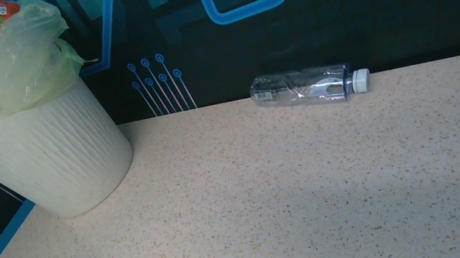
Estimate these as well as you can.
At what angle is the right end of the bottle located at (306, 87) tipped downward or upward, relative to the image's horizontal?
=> upward by 7°
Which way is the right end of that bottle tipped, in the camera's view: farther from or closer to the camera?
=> closer to the camera
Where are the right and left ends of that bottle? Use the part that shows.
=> (368, 80) and (250, 94)
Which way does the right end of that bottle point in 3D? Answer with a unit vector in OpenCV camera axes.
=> x=0.87, y=-0.05, z=-0.48
